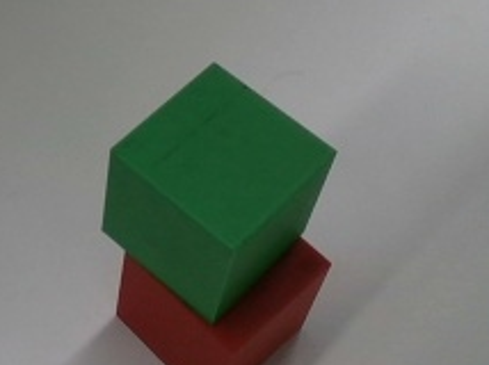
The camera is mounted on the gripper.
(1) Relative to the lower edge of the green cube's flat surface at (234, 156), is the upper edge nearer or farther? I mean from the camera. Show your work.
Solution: Normal (right, down, forward): (0.14, -0.40, -0.91)
Result: farther
